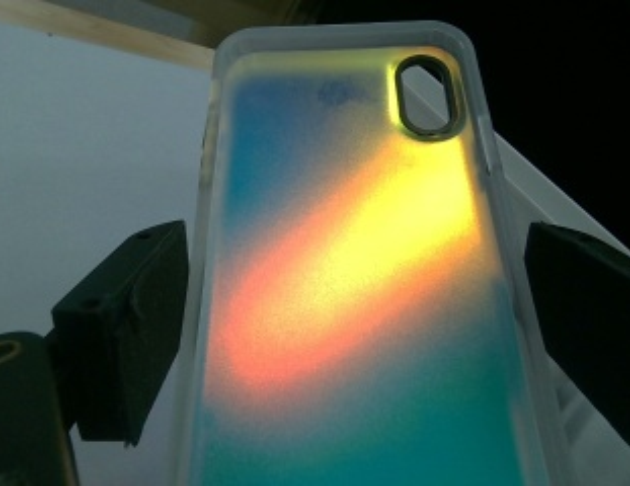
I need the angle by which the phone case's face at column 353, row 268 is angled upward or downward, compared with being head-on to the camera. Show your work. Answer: Normal (right, down, forward): (-0.02, -0.41, -0.91)
Result: Up by 21°
